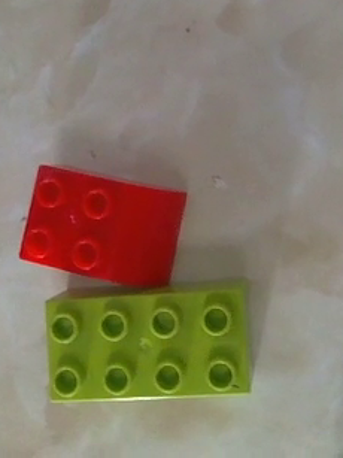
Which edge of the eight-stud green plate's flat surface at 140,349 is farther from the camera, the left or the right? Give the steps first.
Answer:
Normal (right, down, forward): (-0.19, 0.02, -0.98)
Result: the left edge
